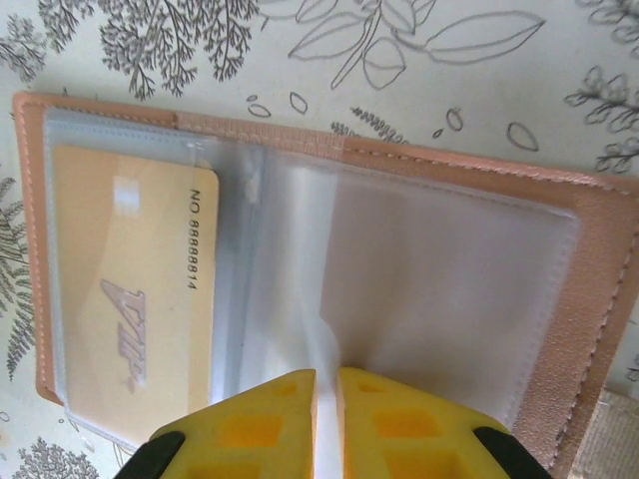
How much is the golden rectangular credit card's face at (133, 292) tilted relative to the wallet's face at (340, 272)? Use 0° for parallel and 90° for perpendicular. 3 deg
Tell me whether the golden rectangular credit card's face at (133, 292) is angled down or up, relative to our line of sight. down
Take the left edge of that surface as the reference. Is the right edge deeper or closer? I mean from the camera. closer
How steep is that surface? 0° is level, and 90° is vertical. 2 deg
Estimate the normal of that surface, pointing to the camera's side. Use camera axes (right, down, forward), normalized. x=-0.38, y=0.18, z=-0.91
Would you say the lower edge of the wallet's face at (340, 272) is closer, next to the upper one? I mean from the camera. nope
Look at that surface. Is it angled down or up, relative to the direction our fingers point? up
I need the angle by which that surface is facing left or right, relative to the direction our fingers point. left by 20 deg
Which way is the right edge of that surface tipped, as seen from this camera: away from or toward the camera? toward the camera
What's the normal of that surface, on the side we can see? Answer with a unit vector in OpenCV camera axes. x=-0.33, y=0.19, z=-0.92
